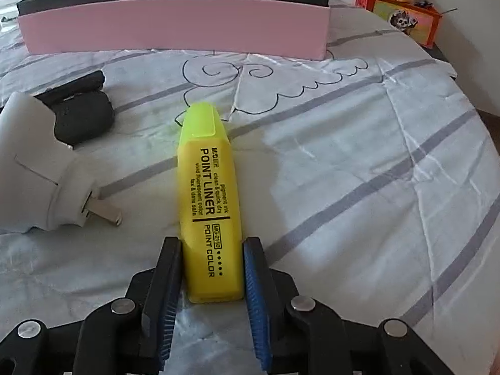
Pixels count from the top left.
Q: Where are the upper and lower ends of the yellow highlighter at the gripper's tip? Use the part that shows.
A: (199, 102) and (217, 303)
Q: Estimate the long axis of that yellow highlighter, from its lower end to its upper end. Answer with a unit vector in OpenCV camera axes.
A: [-0.14, -0.88, 0.45]
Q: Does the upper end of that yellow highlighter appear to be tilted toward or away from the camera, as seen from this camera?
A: away
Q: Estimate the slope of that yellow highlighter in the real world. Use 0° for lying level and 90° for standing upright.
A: 11 deg
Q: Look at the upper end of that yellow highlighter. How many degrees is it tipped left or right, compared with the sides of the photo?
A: left by 5 deg
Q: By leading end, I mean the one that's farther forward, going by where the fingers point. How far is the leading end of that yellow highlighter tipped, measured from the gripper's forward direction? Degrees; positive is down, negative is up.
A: -44
